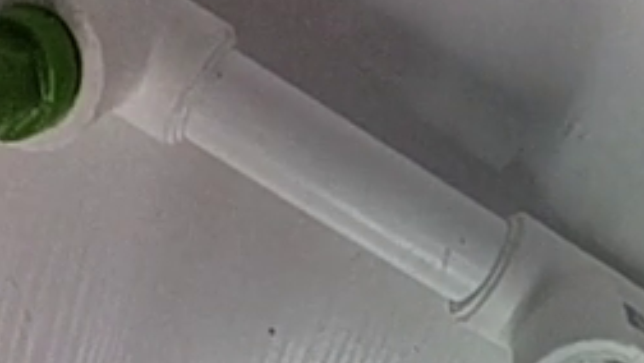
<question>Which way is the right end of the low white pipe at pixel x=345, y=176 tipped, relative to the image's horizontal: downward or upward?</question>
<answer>Downward.</answer>
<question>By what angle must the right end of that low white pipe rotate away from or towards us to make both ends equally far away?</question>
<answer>Turn it towards us by 4 degrees.</answer>
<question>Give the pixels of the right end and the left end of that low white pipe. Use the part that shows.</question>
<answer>x=492, y=268 and x=198, y=84</answer>
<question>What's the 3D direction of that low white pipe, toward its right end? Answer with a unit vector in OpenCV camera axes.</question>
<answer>(0.85, 0.52, 0.05)</answer>
